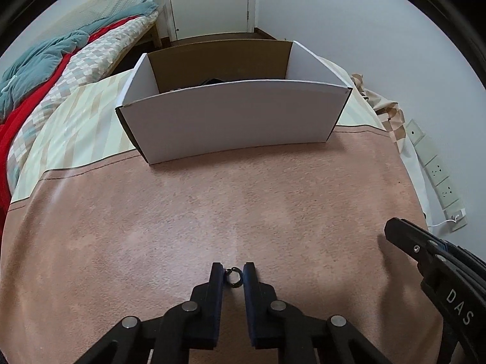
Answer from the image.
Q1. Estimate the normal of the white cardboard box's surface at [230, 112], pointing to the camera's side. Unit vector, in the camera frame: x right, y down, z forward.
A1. [0.21, 0.84, -0.50]

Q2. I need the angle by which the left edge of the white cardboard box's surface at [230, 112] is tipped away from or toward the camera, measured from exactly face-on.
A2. toward by 13 deg

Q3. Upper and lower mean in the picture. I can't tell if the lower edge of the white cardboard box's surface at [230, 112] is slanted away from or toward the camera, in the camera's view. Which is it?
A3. away

